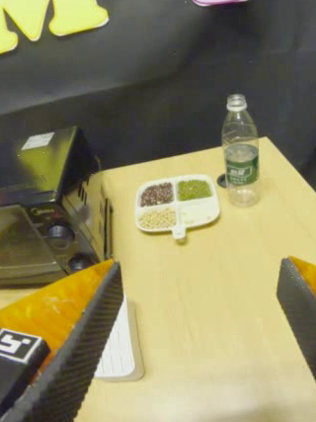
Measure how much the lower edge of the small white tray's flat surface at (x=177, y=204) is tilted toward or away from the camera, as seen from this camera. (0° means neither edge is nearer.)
47° toward the camera
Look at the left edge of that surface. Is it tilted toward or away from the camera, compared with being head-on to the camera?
away from the camera
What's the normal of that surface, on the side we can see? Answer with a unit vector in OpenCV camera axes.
x=-0.23, y=-0.70, z=-0.67
